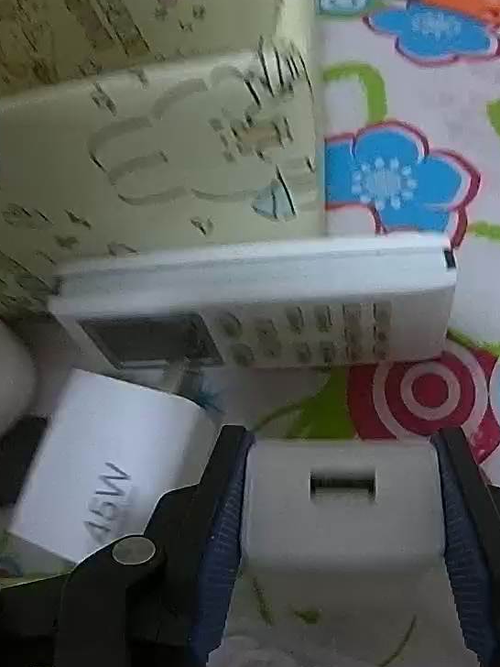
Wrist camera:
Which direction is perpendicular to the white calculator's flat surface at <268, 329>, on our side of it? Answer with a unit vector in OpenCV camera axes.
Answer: x=-0.04, y=0.84, z=-0.54
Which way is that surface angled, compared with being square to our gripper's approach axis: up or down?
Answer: Down
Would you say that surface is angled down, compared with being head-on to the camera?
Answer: Yes
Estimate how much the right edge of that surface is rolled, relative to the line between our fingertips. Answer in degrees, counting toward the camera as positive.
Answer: -3
